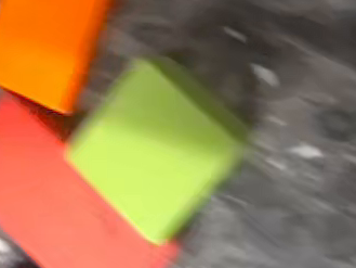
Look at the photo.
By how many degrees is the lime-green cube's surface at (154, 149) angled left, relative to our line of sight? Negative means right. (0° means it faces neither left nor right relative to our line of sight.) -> 11
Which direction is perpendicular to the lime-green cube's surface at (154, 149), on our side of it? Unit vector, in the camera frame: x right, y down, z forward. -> [-0.17, 0.10, -0.98]
